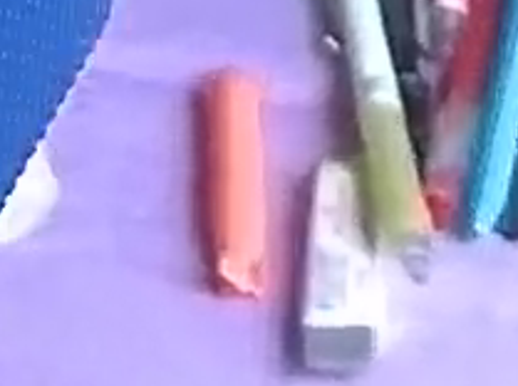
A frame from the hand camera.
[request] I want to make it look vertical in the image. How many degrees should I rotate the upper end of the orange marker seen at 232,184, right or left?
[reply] Turn it 4 deg right
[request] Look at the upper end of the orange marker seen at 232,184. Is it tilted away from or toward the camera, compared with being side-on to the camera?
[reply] Away
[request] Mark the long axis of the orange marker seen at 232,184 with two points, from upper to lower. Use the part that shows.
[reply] 225,68 and 241,300
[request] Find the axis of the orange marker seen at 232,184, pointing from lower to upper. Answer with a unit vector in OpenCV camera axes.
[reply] x=-0.04, y=-0.79, z=0.61
